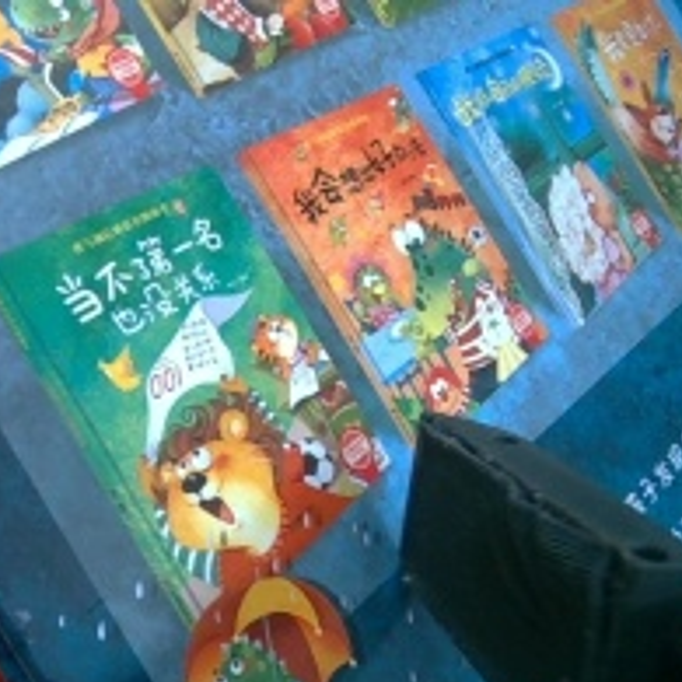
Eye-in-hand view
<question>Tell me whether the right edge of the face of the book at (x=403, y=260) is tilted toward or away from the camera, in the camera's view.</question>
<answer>Away</answer>
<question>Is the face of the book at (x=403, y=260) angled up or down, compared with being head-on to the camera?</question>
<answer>Up</answer>
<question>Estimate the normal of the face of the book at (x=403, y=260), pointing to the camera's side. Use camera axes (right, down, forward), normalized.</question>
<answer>x=0.63, y=-0.26, z=-0.73</answer>
